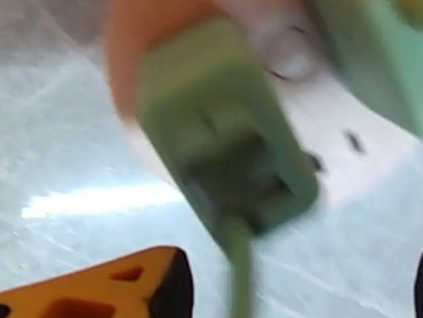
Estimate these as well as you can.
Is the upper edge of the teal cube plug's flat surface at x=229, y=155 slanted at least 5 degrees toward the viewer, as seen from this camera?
yes
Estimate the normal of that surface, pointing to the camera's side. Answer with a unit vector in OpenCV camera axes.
[0.07, 0.25, -0.97]
